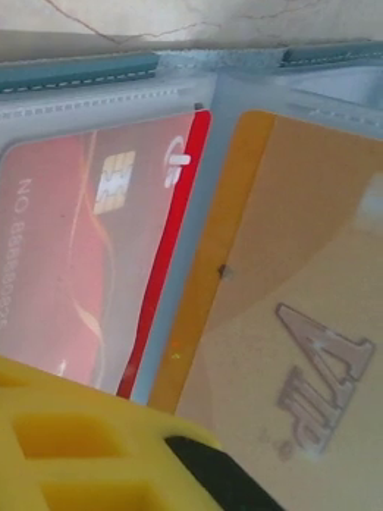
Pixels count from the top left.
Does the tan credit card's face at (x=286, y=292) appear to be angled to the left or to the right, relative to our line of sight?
left
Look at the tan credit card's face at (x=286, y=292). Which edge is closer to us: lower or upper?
upper
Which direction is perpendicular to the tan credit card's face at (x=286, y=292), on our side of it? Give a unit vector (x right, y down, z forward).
[-0.41, 0.30, -0.86]
